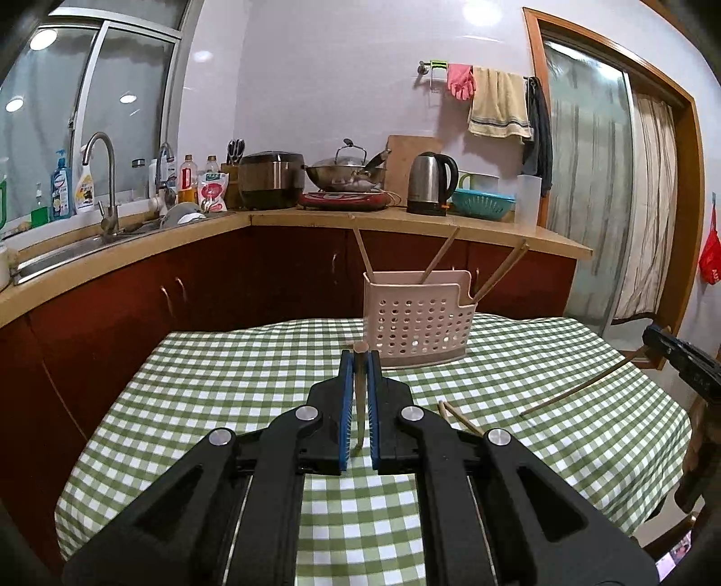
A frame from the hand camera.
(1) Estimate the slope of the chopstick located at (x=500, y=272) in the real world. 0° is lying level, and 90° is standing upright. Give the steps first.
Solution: Ends: lower (x=472, y=302); upper (x=527, y=241)
Axis, upper to lower (right, down, forward): (-0.48, 0.67, 0.57)
Up: (0.03, -0.93, -0.37)
Result: 58 degrees
